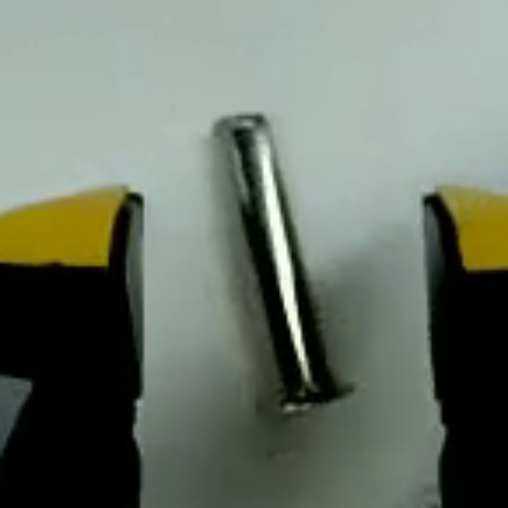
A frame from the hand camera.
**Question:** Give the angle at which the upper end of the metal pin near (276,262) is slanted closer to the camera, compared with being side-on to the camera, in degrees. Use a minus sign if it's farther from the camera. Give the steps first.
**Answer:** Ends: upper (242,114); lower (313,408)
Axis, lower to upper (right, down, forward): x=-0.21, y=-0.97, z=0.13
Result: -7

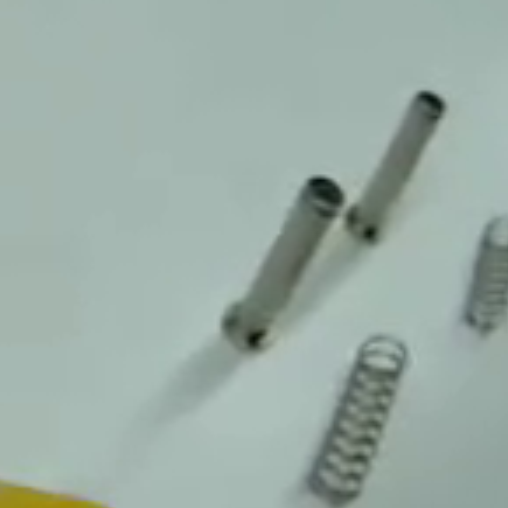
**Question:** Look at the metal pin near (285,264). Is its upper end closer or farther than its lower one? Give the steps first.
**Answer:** Ends: upper (330,180); lower (235,345)
Axis, lower to upper (right, down, forward): x=0.34, y=-0.64, z=-0.69
Result: closer

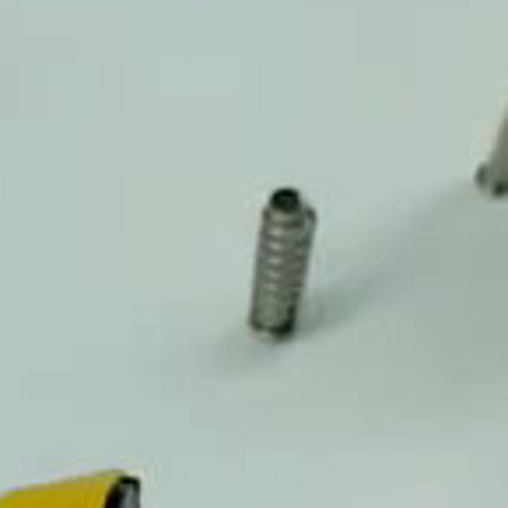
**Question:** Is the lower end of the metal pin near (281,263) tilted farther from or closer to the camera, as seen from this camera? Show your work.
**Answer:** Ends: lower (269,338); upper (294,188)
Axis, upper to lower (right, down, forward): x=-0.09, y=0.66, z=0.75
Result: farther

